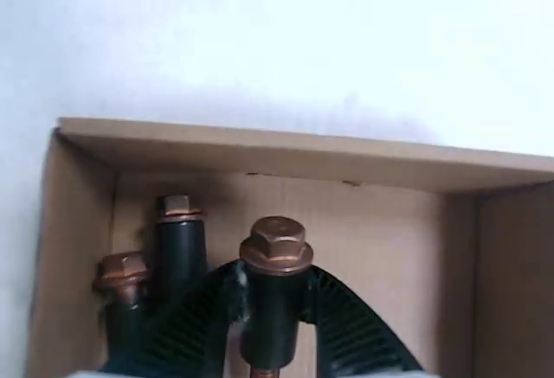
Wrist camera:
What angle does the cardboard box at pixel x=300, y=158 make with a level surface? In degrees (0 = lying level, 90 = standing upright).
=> 1°
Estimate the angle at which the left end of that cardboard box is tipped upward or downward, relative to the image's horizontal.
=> 5° up
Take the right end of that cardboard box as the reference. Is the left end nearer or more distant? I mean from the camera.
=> nearer
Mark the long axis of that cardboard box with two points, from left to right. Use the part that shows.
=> x=57, y=138 and x=553, y=179
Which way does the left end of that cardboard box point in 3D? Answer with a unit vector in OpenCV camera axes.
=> (-0.99, -0.07, -0.09)
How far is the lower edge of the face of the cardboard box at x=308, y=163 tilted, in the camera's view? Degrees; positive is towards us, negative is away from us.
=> -78
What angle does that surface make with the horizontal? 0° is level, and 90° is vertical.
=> 88°
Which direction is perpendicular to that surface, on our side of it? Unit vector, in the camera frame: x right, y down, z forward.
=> (-0.06, 0.99, -0.14)
